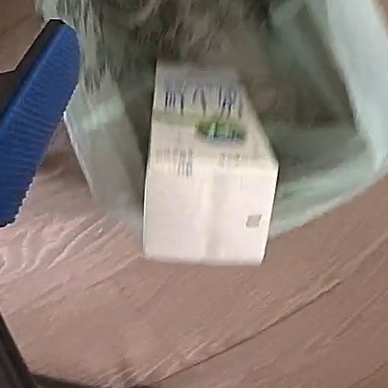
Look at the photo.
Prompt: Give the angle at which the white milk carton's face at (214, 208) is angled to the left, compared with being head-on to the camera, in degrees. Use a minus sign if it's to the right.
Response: -8

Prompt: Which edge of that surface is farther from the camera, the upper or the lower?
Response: Lower.

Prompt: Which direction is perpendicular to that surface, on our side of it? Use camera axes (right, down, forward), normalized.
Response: x=0.09, y=0.49, z=-0.86

